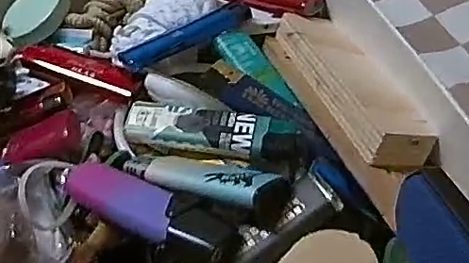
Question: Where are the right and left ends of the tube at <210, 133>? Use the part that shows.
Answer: <304, 143> and <116, 121>

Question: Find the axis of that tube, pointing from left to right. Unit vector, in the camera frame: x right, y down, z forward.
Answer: x=0.99, y=0.11, z=-0.11

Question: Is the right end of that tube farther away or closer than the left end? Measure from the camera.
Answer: closer

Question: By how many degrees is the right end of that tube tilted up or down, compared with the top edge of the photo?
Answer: 7° down

